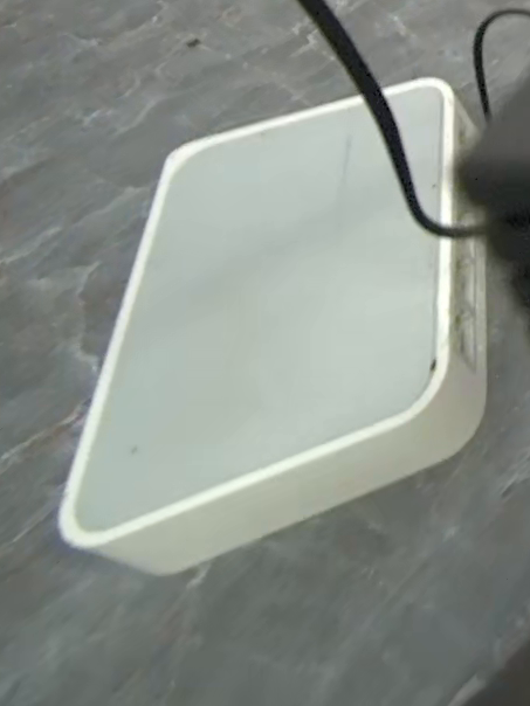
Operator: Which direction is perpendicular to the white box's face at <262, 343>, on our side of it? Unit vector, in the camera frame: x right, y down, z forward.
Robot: [-0.49, -0.48, -0.73]
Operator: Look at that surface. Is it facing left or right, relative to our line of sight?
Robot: left
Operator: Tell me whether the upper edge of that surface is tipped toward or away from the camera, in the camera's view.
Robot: away
